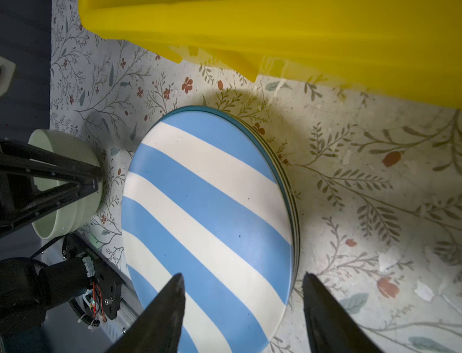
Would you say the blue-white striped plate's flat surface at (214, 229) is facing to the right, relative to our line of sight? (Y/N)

N

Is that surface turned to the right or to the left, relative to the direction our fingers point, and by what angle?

35° to the left

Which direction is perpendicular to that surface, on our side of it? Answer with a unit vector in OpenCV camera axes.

x=-0.60, y=0.06, z=-0.80

